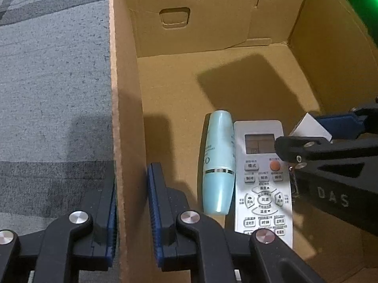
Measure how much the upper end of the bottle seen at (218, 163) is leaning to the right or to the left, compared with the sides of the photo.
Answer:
1° right
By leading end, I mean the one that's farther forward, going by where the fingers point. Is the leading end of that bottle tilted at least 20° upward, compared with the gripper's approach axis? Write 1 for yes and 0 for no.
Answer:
1
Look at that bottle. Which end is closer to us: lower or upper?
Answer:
Lower
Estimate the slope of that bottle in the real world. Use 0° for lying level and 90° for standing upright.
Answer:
2°
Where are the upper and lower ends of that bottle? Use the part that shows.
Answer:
(218, 110) and (215, 216)
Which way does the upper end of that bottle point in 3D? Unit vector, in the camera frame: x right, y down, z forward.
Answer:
x=0.05, y=-0.90, z=0.43
